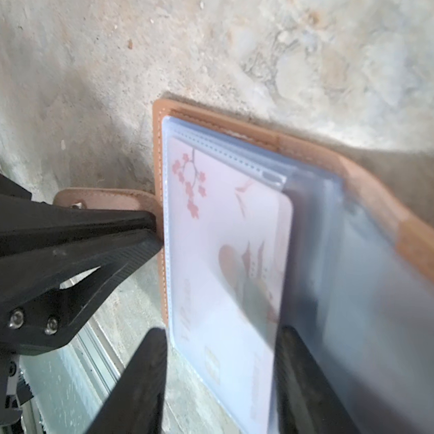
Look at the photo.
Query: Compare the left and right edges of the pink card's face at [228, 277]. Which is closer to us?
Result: Right
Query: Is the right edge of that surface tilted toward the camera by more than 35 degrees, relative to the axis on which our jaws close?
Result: Yes
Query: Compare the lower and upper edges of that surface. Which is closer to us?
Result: Upper
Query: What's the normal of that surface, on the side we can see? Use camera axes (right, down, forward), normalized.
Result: (-0.75, 0.33, -0.57)
